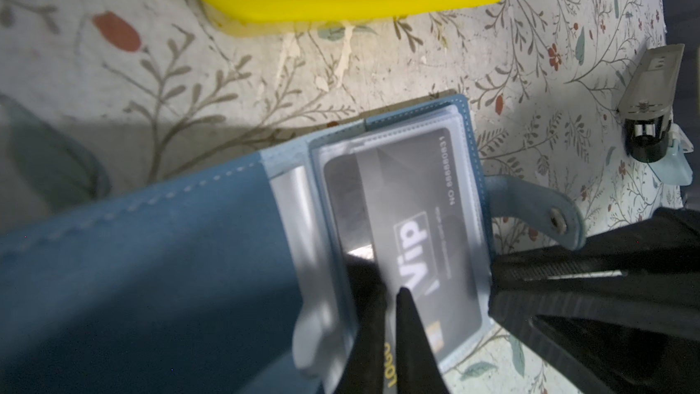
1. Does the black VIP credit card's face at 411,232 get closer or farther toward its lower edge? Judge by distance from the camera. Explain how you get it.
Normal (right, down, forward): x=0.37, y=0.14, z=-0.92
Result: farther
